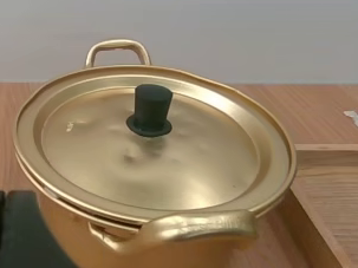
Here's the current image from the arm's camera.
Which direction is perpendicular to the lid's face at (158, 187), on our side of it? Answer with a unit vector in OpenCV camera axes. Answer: [0.15, -0.82, -0.56]
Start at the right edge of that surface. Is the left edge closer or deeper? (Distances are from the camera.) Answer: Closer
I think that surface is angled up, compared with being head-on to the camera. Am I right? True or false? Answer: True
